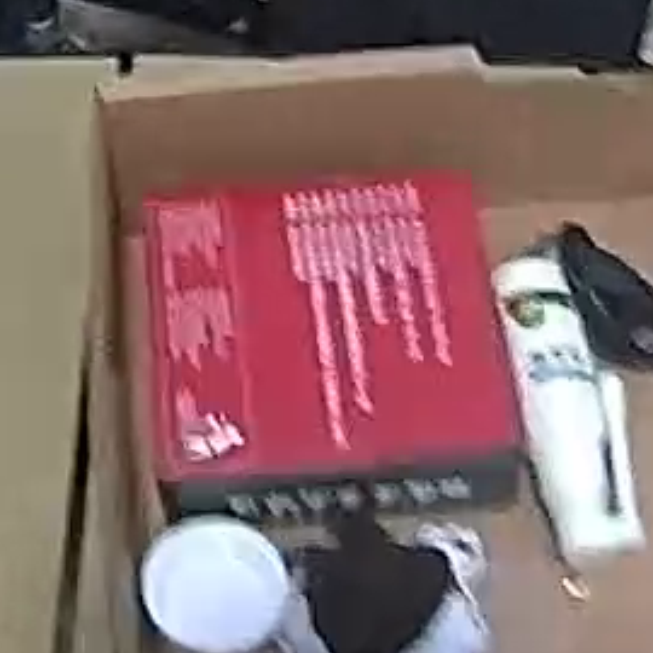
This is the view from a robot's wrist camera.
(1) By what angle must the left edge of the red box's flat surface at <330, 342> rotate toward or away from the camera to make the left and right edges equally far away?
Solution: turn it away from the camera by 2°
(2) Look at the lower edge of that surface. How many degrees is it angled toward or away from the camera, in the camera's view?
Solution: toward by 34°
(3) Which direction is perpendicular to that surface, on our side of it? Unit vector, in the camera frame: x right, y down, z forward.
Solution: x=0.03, y=-0.57, z=-0.82
